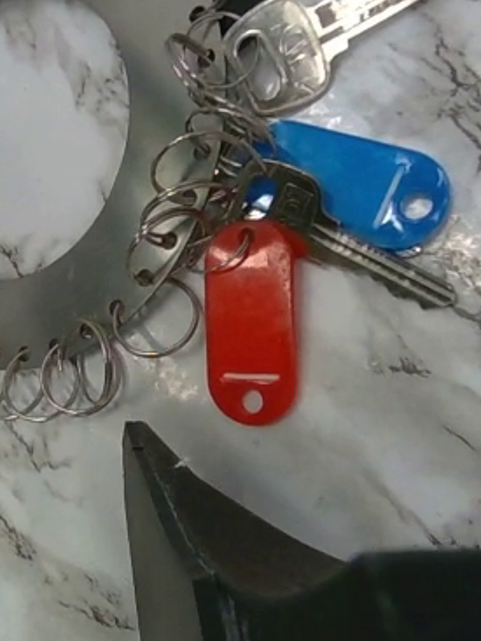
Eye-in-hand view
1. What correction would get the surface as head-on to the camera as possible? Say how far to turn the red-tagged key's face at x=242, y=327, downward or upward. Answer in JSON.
{"turn": "up", "degrees": 4}
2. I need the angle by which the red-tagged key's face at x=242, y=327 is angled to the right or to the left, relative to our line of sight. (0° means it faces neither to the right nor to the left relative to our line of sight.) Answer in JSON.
{"direction": "left", "degrees": 18}
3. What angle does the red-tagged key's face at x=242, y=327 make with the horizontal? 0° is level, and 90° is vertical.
7°.
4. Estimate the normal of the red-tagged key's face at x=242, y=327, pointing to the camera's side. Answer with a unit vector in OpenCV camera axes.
x=-0.31, y=0.06, z=-0.95
